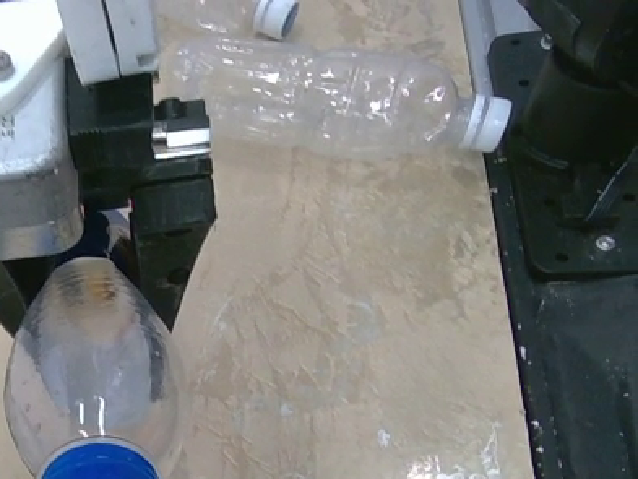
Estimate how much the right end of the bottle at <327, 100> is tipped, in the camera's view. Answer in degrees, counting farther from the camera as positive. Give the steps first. Ends: right <505, 127>; left <166, 75>
Axis, left to right (right, down, forward): [0.95, 0.25, -0.17]
Result: -13
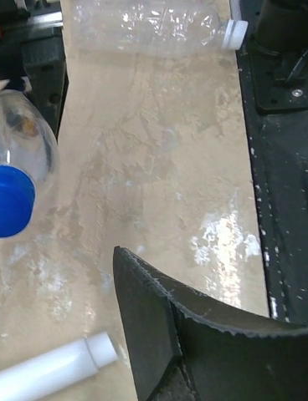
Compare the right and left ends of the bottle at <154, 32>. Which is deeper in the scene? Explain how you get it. Ends: right <245, 34>; left <73, 30>
Axis, left to right (right, down, forward): [0.94, 0.26, -0.21]
Result: The left end.
